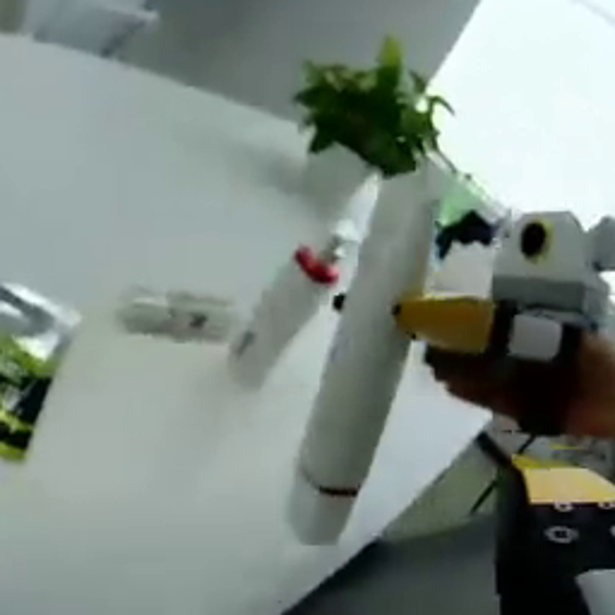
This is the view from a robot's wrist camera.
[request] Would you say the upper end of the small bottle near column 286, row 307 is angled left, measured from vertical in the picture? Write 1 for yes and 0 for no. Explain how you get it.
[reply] Ends: upper column 335, row 236; lower column 235, row 378
Result: 0
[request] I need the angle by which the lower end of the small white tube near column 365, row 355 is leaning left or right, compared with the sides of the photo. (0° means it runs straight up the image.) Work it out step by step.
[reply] Ends: lower column 300, row 540; upper column 412, row 163
Result: left by 17°
